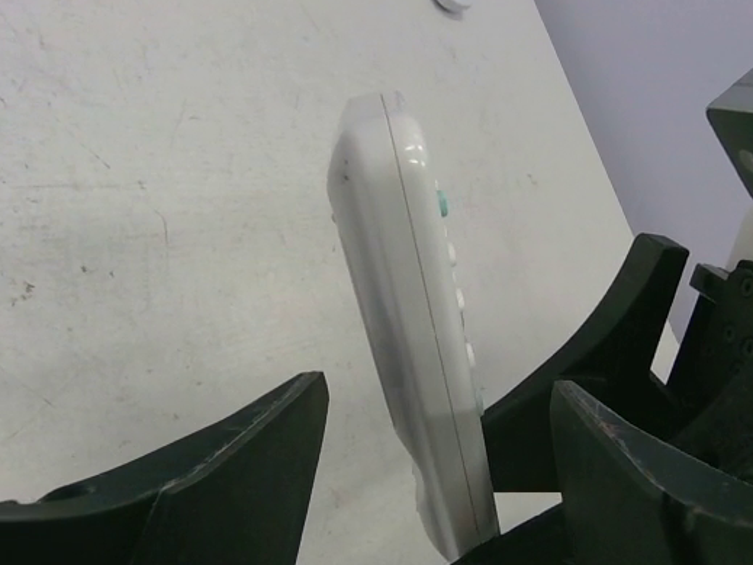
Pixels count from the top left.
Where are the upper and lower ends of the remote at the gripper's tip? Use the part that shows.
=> (365, 96) and (468, 556)
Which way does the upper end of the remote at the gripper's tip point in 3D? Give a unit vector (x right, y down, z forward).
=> x=-0.22, y=-0.90, z=-0.38
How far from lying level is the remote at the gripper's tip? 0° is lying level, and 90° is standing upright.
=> 28 degrees.
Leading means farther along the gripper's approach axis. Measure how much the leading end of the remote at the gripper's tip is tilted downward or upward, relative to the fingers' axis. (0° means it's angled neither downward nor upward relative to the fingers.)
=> 68 degrees upward.
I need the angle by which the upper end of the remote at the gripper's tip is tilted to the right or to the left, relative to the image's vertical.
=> 13 degrees to the left.
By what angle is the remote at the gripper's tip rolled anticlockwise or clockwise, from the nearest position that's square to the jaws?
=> 10 degrees anticlockwise.
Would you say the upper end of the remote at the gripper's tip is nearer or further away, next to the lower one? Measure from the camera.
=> Nearer.
